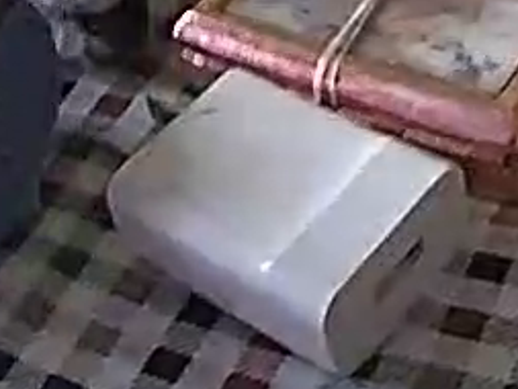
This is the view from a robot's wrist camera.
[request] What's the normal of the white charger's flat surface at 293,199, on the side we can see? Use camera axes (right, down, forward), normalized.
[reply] x=-0.22, y=-0.63, z=-0.74
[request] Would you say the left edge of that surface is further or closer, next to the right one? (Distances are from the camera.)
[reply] Further
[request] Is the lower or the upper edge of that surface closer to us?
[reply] Lower
